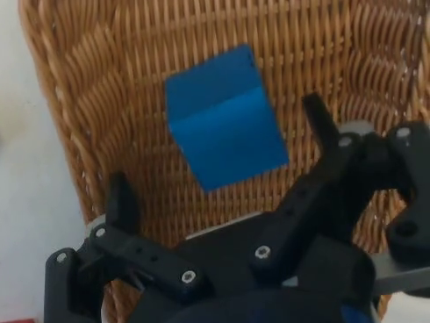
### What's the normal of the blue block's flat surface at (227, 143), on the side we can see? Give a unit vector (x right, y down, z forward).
x=0.07, y=0.58, z=-0.81

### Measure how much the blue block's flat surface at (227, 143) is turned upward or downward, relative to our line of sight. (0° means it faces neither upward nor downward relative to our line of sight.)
Down by 33 degrees

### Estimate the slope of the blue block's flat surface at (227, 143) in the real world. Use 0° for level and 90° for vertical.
1 degree

